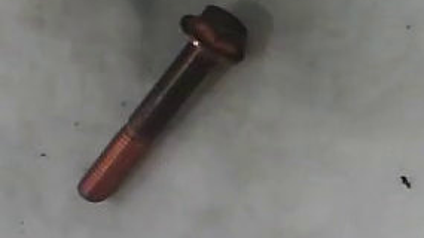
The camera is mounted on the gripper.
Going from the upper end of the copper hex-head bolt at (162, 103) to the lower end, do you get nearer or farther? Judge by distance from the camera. farther
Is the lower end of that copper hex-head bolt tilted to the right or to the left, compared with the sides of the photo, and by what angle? left by 38 deg
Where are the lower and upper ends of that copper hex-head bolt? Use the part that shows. (87, 200) and (231, 14)
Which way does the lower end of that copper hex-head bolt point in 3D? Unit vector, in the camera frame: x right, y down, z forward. (-0.54, 0.72, 0.45)
